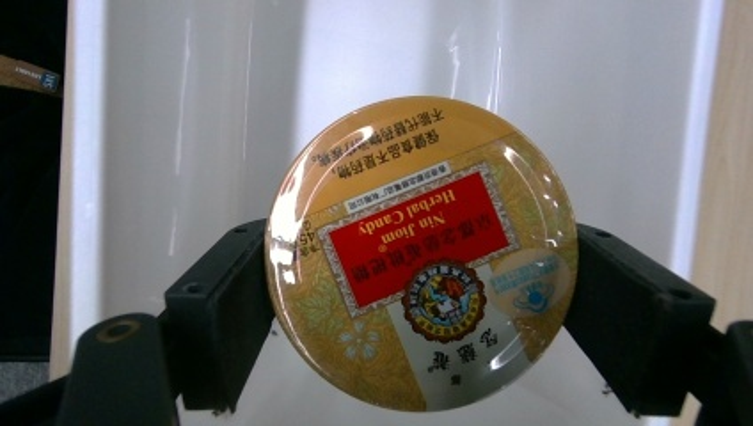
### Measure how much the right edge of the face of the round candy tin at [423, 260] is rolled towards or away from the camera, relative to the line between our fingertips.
2 degrees away

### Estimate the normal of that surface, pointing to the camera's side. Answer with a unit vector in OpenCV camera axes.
(0.05, 0.00, -1.00)

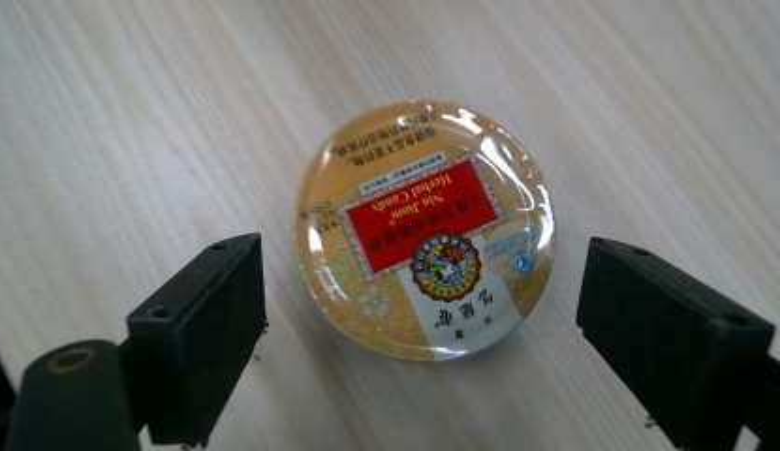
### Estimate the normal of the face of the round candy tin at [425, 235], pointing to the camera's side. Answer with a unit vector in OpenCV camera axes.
(0.08, -0.14, -0.99)

